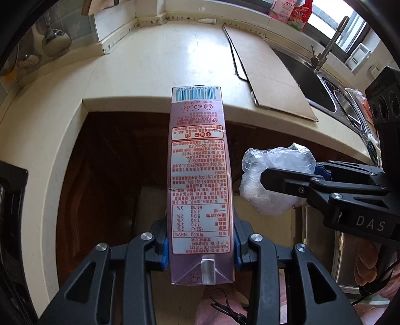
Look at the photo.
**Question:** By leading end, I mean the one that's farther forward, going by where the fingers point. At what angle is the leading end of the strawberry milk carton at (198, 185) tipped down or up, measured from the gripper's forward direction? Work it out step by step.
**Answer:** Ends: upper (197, 85); lower (199, 285)
Axis, lower to upper (right, down, forward): (-0.02, -0.95, 0.30)
Fingers: (-0.02, -0.22, 0.98)
Result: 60° up.

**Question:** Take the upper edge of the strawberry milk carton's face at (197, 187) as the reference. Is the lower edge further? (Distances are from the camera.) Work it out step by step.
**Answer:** Normal (right, down, forward): (-0.03, -0.30, -0.95)
Result: No.

